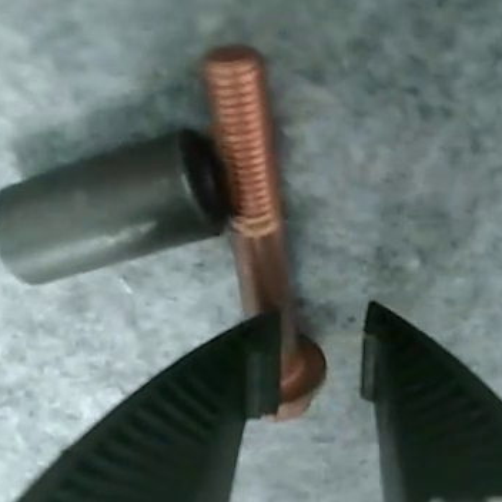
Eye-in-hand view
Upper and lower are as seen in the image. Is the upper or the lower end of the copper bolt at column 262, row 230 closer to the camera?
upper
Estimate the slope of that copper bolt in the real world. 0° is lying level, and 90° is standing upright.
1°
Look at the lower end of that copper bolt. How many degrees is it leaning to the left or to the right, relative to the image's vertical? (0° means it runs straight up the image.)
13° right
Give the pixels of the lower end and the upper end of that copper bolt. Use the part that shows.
column 304, row 414 and column 220, row 46
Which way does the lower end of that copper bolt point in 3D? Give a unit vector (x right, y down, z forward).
[0.19, 0.74, 0.64]
